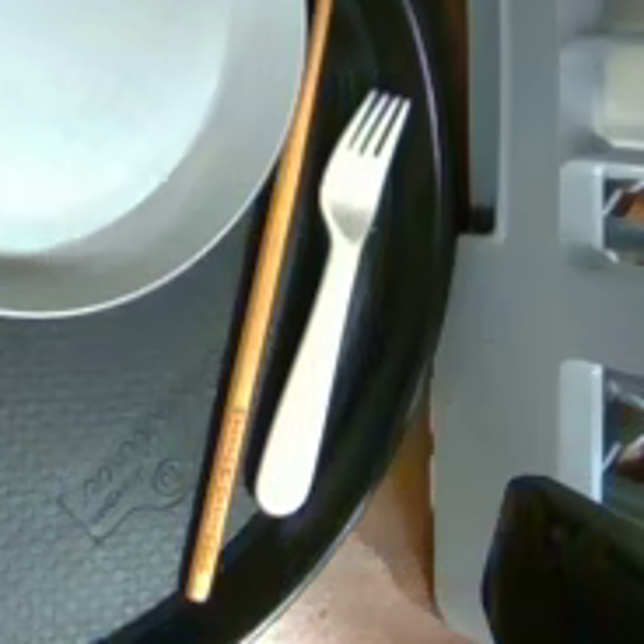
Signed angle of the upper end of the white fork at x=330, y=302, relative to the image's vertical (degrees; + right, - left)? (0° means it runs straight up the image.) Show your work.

Ends: upper x=380, y=92; lower x=278, y=517
Result: 13

